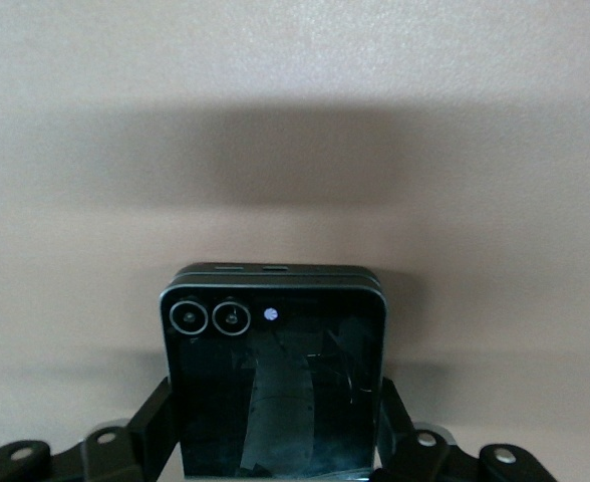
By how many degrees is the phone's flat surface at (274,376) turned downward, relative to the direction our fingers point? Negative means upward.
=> 13
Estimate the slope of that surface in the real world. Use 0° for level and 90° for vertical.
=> 5°.
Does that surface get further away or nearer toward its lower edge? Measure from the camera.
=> Further away.
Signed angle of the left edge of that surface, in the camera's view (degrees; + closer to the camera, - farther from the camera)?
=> -6
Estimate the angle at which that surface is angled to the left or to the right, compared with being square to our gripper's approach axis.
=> Left by 1°.
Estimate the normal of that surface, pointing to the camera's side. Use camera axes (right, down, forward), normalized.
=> [-0.04, 0.30, -0.95]
